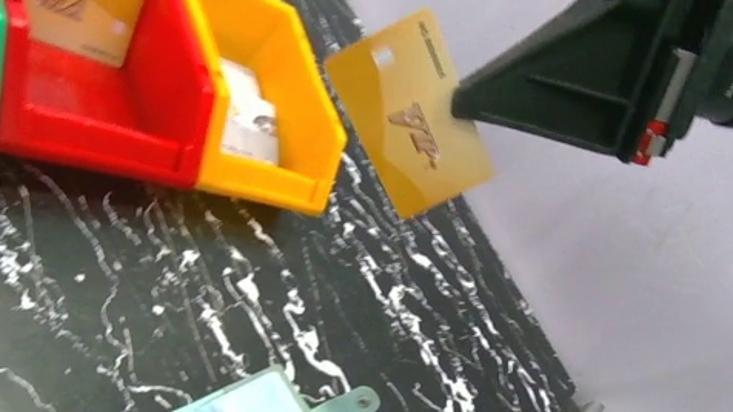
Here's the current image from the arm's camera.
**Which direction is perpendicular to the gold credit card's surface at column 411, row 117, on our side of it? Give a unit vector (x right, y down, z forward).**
(0.00, 0.33, -0.94)

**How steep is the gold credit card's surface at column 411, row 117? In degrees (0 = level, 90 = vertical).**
72°.

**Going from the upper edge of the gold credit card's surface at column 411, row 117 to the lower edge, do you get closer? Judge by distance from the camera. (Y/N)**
N

